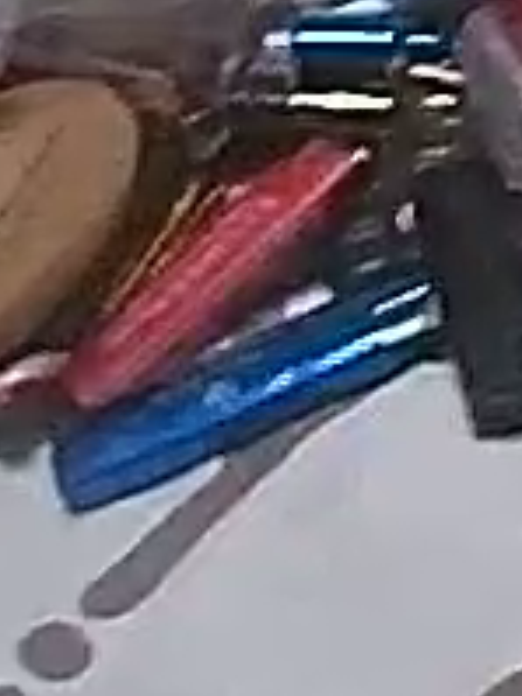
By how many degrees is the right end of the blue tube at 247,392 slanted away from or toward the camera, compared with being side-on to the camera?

away from the camera by 6°

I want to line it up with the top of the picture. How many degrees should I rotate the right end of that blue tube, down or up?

turn it down by 26°

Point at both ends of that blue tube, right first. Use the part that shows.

438,297 and 56,485

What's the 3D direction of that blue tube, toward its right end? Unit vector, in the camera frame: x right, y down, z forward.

x=0.89, y=-0.44, z=0.12

